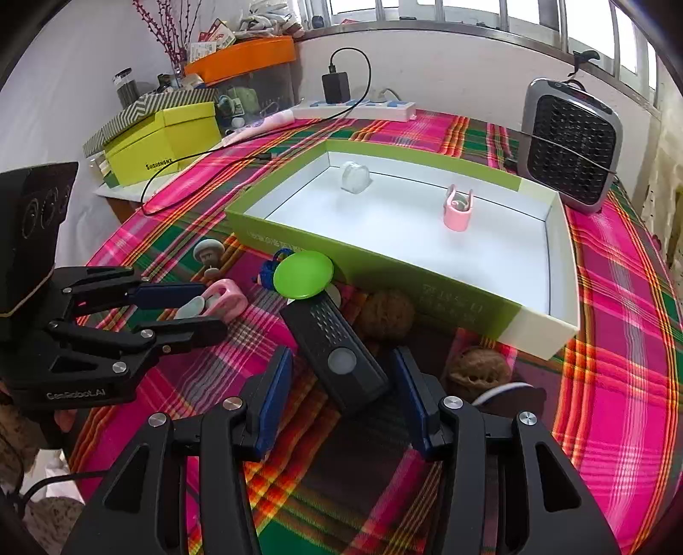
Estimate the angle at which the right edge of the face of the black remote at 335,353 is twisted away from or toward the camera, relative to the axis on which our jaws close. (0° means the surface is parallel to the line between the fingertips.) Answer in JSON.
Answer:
{"direction": "toward", "degrees": 5}
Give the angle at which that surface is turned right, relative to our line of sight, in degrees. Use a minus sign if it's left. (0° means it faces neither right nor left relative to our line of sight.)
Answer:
-6
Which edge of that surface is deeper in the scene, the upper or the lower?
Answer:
the upper edge
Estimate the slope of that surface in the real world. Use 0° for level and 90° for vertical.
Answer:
3 degrees
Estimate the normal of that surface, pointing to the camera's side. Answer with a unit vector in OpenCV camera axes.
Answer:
[-0.07, -0.63, -0.77]
